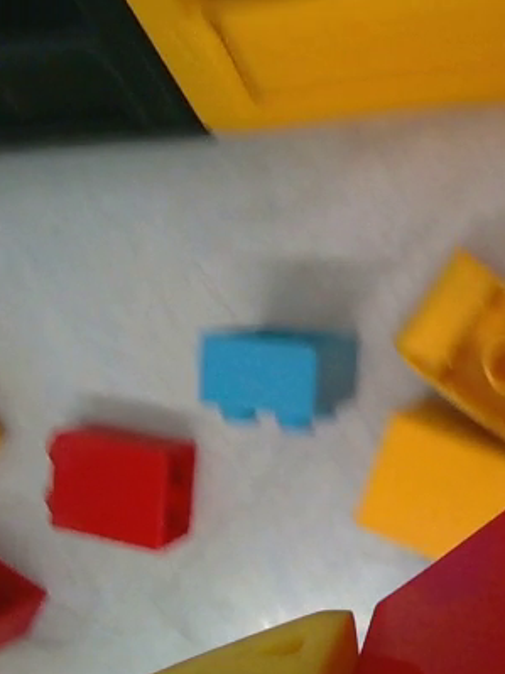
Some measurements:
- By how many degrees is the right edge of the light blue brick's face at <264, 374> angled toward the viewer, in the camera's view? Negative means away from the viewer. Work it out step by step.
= Normal (right, down, forward): (-0.48, 0.08, -0.87)
Result: 28
